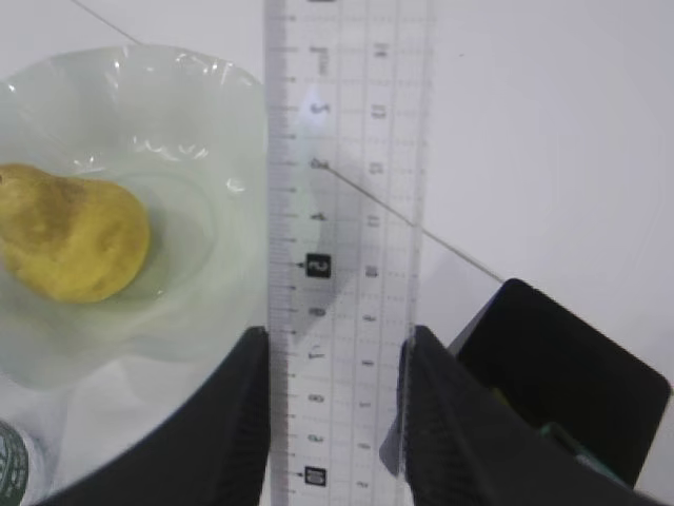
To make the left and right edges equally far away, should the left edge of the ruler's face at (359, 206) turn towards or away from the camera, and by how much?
0°
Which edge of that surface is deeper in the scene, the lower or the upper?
The lower edge
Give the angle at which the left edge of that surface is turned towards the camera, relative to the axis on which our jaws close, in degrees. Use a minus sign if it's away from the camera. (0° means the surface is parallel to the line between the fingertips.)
-4
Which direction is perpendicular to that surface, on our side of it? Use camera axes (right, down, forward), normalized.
x=-0.05, y=0.29, z=-0.95
